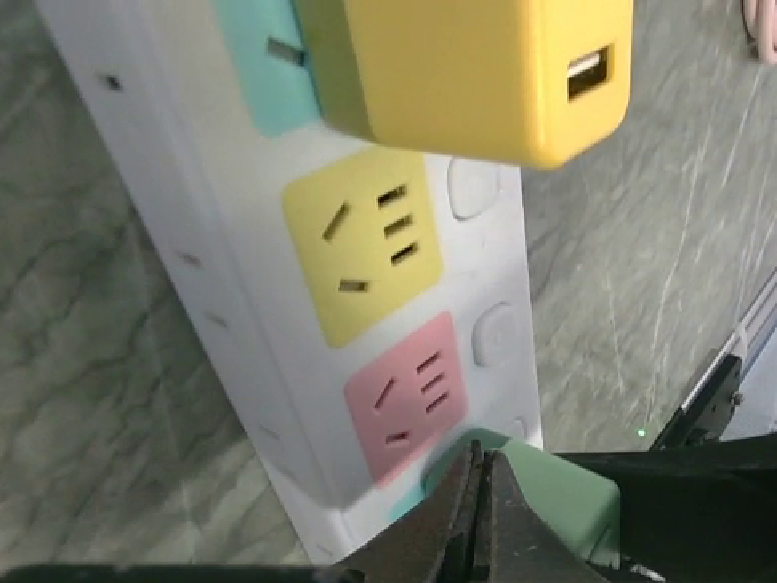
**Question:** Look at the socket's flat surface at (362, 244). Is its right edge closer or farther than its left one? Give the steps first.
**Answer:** Normal (right, down, forward): (0.65, 0.26, -0.71)
Result: farther

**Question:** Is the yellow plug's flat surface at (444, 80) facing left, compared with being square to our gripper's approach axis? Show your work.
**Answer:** Normal (right, down, forward): (-0.67, 0.48, -0.57)
Fingers: (0.14, -0.67, 0.73)
Result: yes

